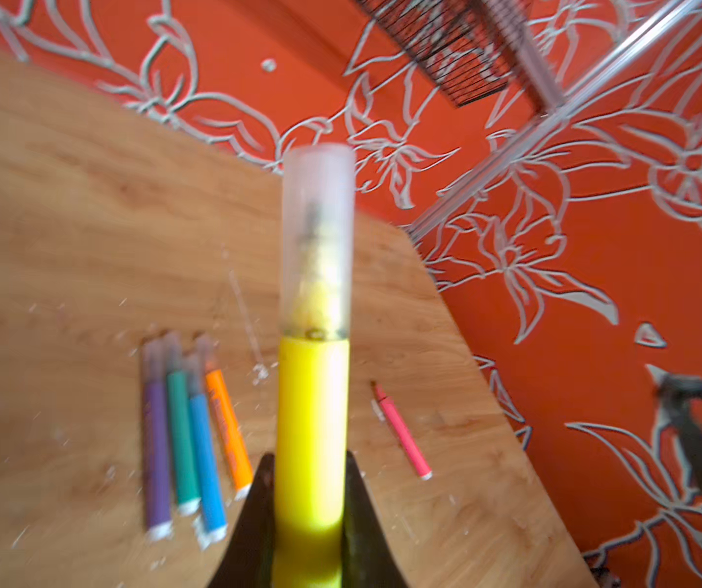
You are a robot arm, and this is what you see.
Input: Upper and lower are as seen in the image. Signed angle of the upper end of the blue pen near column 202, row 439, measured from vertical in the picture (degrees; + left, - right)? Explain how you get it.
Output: Ends: upper column 190, row 353; lower column 217, row 541
Result: 8
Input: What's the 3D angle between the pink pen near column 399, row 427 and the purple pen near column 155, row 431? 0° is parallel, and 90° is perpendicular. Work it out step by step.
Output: Ends: upper column 373, row 381; lower column 428, row 478
Axis, lower to upper (right, down, forward): (-0.52, -0.82, 0.23)
Other ends: upper column 150, row 340; lower column 160, row 538
Other axis, lower to upper: (-0.36, -0.82, 0.45)
Result: 16 degrees
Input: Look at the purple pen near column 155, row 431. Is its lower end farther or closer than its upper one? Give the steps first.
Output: Ends: lower column 160, row 538; upper column 150, row 340
Axis, upper to lower (right, down, forward): (0.36, 0.82, -0.45)
Result: closer
